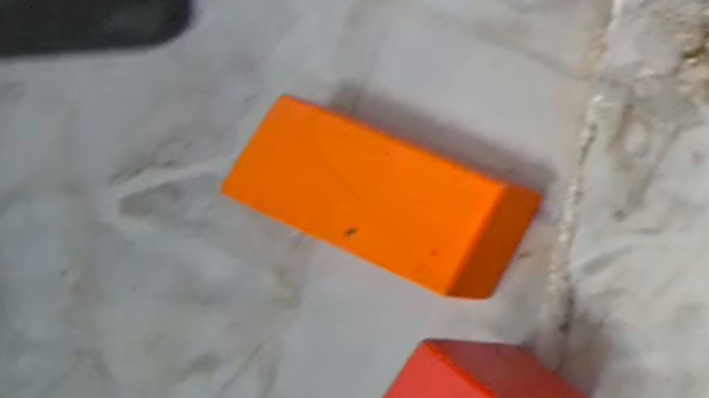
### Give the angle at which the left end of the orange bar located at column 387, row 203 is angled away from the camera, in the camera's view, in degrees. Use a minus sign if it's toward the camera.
49

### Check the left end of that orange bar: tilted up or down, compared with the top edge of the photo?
Up.

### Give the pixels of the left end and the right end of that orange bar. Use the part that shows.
column 243, row 138 and column 515, row 260

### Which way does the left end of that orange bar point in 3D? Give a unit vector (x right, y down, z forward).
(-0.55, -0.34, 0.76)

